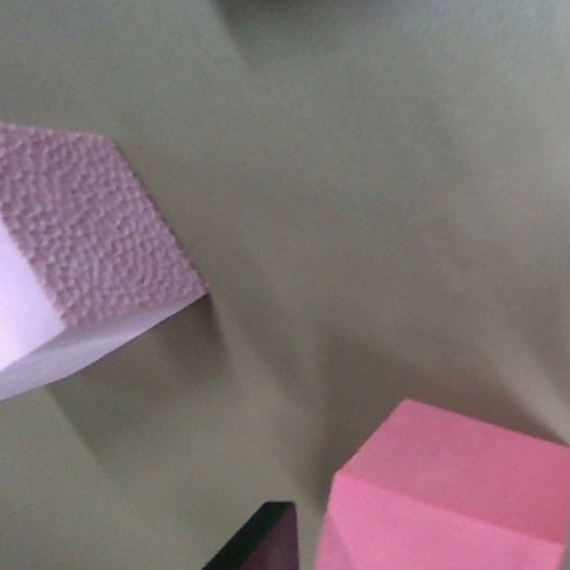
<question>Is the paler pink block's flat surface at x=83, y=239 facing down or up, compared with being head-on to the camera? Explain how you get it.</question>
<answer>Normal (right, down, forward): x=0.75, y=-0.49, z=-0.44
Result: up</answer>
